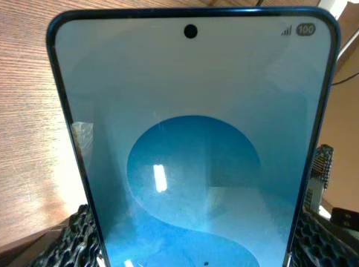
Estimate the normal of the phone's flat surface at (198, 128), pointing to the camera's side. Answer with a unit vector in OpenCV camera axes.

x=-0.08, y=0.42, z=-0.91

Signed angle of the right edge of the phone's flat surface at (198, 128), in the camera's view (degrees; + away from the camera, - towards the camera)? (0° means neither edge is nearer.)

-1

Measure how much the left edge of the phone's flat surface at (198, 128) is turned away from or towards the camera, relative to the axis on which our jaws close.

1° away

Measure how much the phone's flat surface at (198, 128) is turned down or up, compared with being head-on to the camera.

24° down

